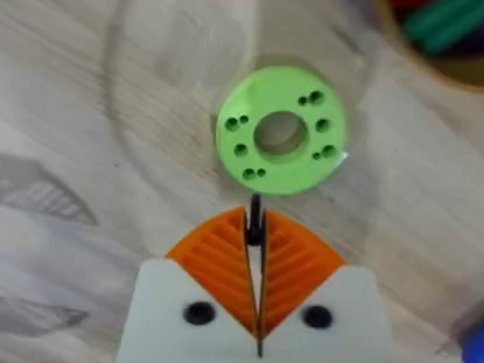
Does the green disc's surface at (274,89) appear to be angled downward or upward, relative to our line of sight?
Down.
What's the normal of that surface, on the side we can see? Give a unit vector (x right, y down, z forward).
x=-0.01, y=0.45, z=-0.89
